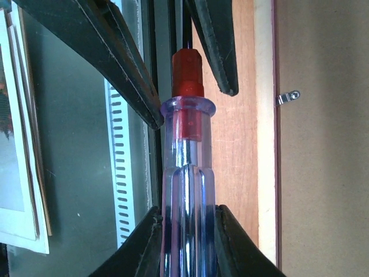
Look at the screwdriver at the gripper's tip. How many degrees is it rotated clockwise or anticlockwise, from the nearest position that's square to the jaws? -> 0°
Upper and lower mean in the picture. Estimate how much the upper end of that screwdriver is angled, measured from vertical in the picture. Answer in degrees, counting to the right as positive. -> 0
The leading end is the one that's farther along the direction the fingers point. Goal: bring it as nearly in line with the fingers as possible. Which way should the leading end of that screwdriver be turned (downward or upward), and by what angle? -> Turn it downward by 48°
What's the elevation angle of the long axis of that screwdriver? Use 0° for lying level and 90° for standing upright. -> 17°
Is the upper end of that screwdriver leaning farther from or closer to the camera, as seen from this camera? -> Farther from the camera
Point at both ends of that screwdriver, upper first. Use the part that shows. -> (187, 48) and (188, 276)
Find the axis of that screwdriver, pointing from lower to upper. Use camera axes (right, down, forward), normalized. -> [0.00, -0.97, 0.25]
